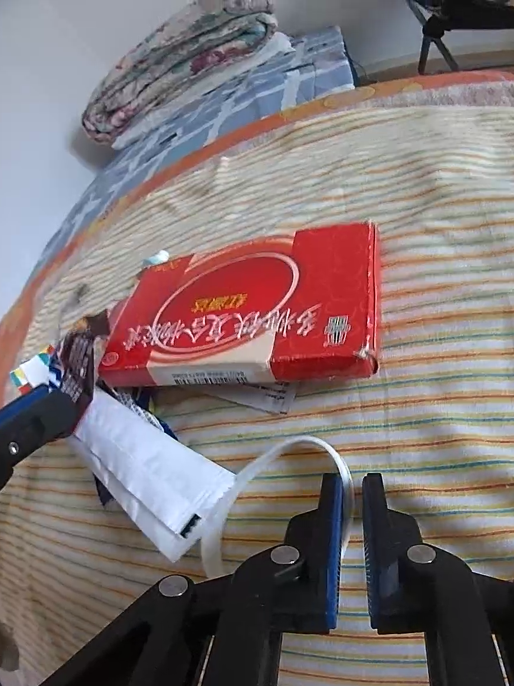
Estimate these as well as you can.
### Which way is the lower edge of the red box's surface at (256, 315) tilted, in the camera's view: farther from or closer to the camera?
Closer to the camera

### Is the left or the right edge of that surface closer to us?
The right edge

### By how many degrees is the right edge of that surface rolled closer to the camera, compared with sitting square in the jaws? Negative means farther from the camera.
8

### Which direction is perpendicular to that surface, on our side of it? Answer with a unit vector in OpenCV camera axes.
x=-0.36, y=-0.53, z=-0.77

